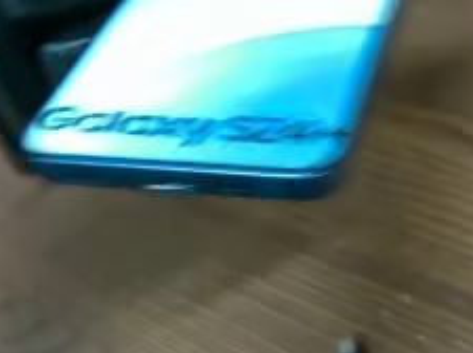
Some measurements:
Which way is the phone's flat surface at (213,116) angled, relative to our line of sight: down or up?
up
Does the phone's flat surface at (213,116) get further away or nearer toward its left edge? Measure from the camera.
further away
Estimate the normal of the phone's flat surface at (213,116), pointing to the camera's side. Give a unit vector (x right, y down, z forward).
(-0.25, -0.73, -0.64)
